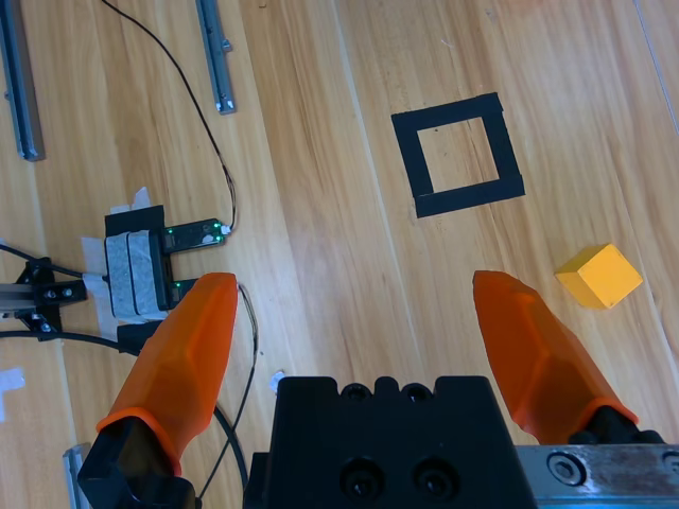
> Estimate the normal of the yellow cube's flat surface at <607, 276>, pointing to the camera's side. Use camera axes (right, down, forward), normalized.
(-0.03, -0.11, -0.99)
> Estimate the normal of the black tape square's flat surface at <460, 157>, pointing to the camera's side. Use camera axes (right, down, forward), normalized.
(-0.02, -0.12, -0.99)
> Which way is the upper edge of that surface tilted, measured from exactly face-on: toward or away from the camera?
Away
